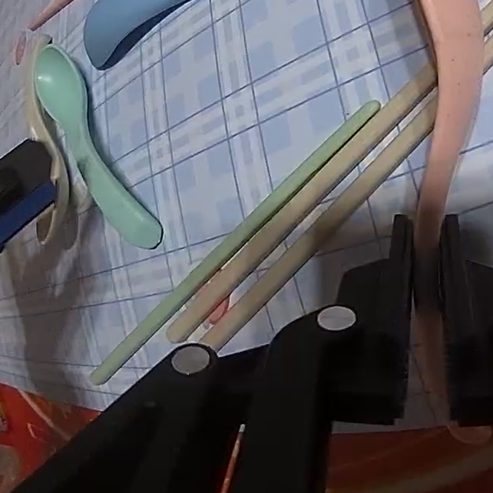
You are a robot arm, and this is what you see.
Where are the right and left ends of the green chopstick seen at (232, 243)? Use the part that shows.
(377, 102) and (93, 383)
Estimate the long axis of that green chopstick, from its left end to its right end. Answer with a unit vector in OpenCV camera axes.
x=0.57, y=-0.54, z=-0.62
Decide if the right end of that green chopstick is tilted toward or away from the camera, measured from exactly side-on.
toward
